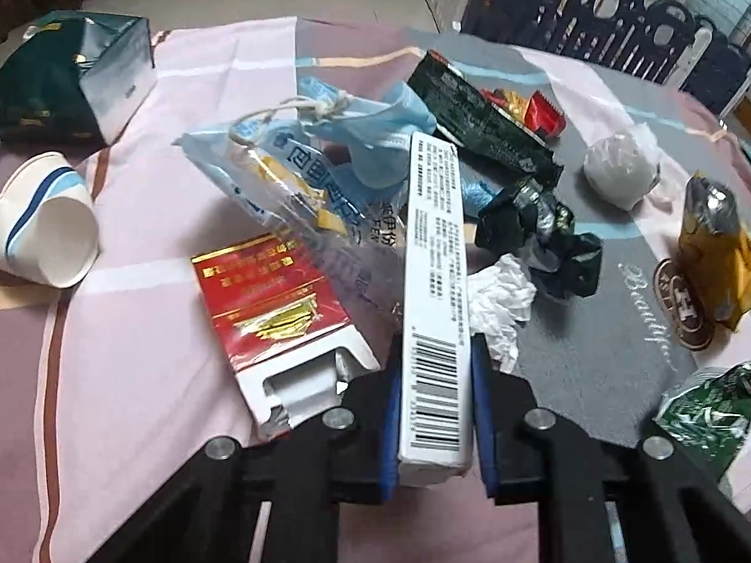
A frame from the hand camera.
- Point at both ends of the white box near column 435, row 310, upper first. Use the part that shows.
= column 437, row 133 and column 433, row 486
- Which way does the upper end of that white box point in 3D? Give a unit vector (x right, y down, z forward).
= (0.10, -0.82, 0.56)
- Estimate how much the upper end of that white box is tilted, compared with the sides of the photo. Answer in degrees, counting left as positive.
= -1
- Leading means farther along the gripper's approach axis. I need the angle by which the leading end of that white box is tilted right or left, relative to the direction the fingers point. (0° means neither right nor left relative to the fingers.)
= 1° right.
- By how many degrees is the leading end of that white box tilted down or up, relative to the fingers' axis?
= 35° up.
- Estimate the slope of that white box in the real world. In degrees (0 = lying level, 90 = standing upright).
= 4°.
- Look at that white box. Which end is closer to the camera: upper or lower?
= Lower.
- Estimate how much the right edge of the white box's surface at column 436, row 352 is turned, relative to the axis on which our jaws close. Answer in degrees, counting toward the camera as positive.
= -24
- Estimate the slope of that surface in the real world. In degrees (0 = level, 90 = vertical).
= 10°.
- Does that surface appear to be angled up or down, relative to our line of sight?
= Up.
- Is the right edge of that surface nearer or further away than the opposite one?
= Further away.
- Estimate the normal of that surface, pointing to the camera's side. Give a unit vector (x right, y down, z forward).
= (0.30, -0.51, -0.80)
